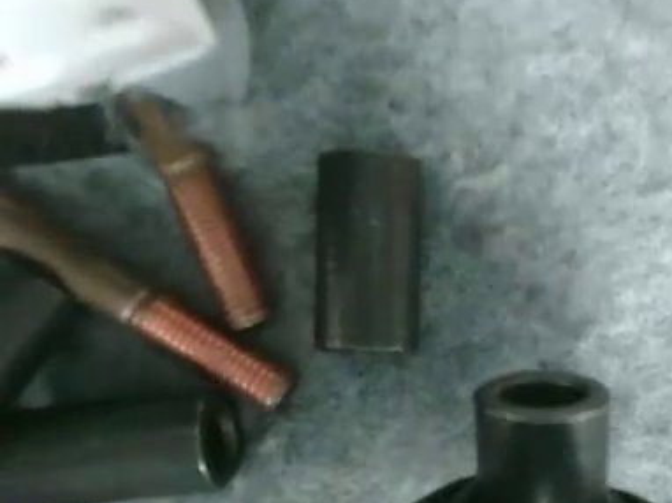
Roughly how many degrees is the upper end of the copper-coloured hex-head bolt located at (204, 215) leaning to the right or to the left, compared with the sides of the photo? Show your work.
Ends: upper (148, 95); lower (255, 325)
Result: to the left by 25 deg
